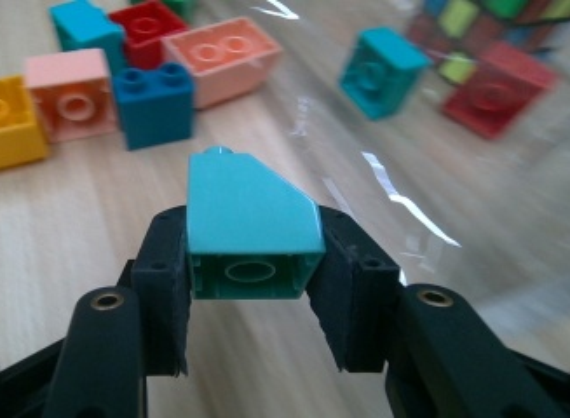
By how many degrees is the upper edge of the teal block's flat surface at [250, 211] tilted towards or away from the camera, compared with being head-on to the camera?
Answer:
31 degrees away from the camera
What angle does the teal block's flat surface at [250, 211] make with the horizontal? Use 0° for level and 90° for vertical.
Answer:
4 degrees
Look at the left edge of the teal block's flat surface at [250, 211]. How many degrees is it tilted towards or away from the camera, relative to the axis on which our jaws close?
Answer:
0 degrees
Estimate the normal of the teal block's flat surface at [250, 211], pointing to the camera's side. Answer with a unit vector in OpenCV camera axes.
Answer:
(0.16, -0.51, -0.84)
